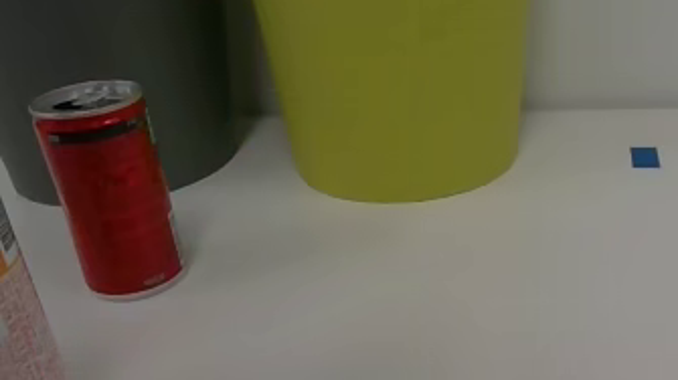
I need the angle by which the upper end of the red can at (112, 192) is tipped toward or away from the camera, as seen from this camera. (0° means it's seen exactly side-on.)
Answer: Toward by 21 degrees.
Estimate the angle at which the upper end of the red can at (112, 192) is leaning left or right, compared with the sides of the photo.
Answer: Left by 14 degrees.
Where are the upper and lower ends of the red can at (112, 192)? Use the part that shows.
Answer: (84, 82) and (140, 297)
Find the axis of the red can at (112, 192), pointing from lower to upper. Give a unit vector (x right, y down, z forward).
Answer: x=-0.10, y=-0.92, z=-0.39
